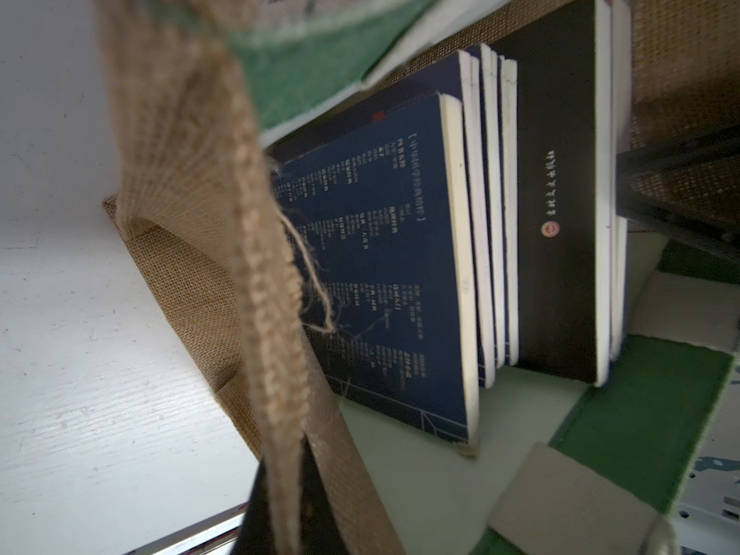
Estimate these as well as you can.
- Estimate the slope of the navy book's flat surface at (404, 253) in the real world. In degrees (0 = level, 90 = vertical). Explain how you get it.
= Normal (right, down, forward): x=-0.55, y=0.27, z=-0.79
Up: x=0.69, y=0.04, z=-0.72
Result: 79°
